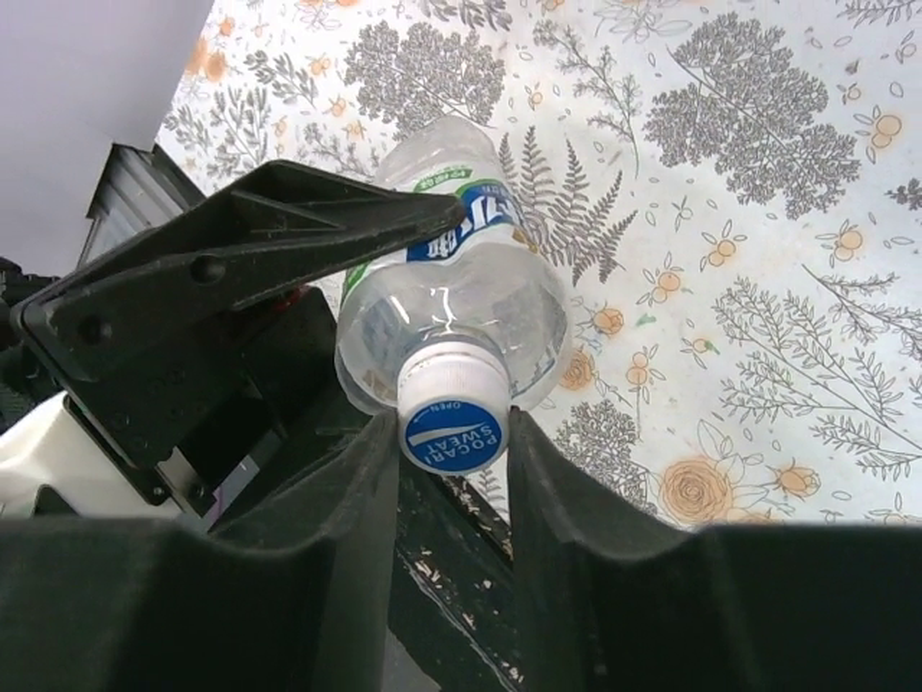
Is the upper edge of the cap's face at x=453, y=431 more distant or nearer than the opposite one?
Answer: nearer
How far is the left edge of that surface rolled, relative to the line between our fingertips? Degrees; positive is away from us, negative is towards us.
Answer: -2
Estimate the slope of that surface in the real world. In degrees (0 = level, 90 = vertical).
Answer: 41 degrees
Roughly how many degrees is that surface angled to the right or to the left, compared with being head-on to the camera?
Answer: 2 degrees to the right
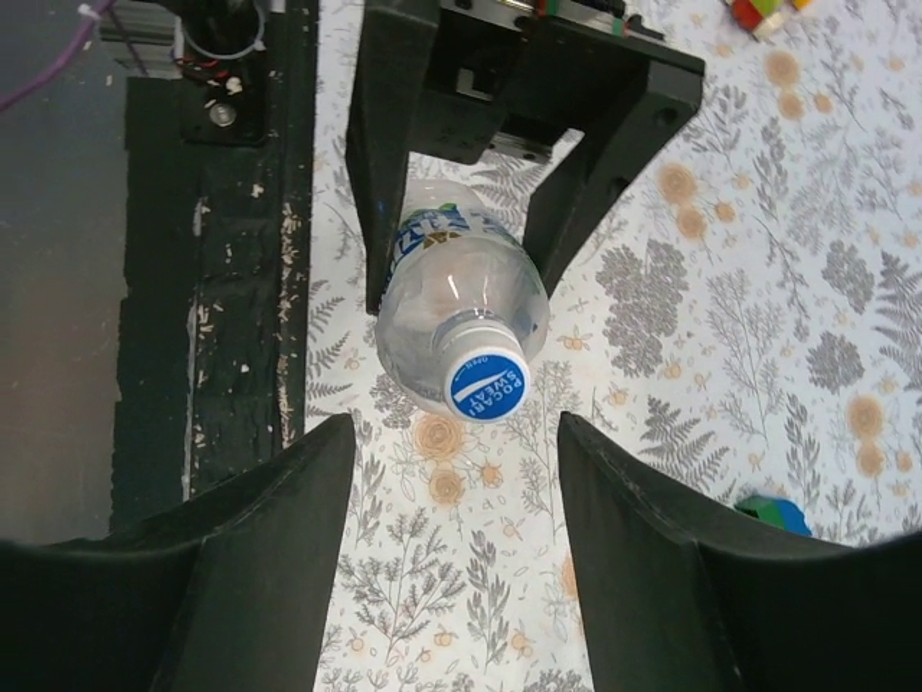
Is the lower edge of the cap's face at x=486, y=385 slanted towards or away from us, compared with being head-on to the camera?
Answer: away from us
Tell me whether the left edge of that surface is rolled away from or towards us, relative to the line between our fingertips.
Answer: towards us
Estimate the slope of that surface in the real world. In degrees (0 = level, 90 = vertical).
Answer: 31 degrees
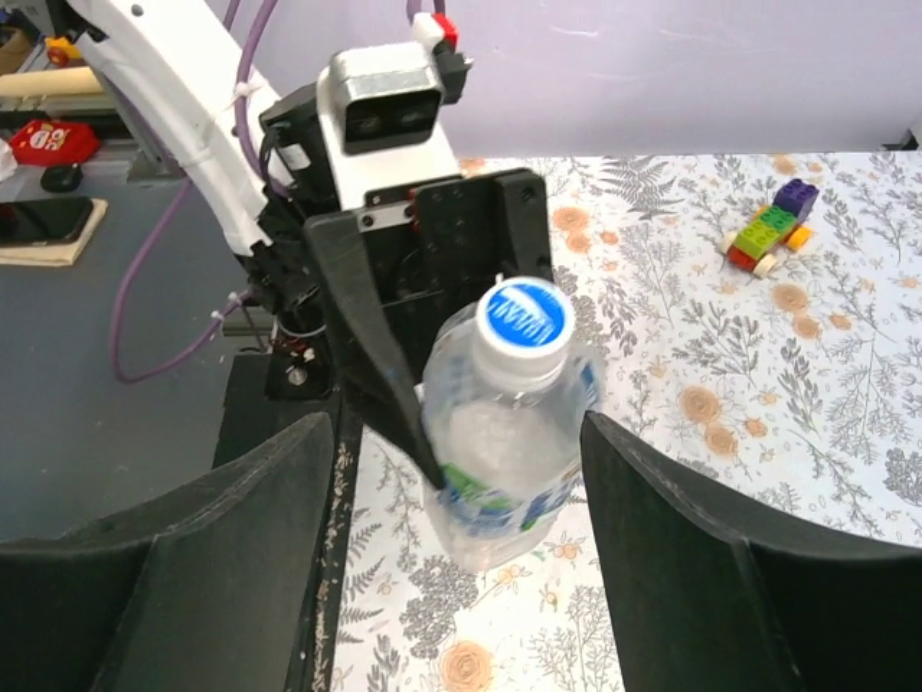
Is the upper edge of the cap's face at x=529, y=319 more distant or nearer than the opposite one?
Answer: more distant
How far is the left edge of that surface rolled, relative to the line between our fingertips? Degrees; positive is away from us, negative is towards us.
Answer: 2
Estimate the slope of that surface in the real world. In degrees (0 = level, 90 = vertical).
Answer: 3 degrees
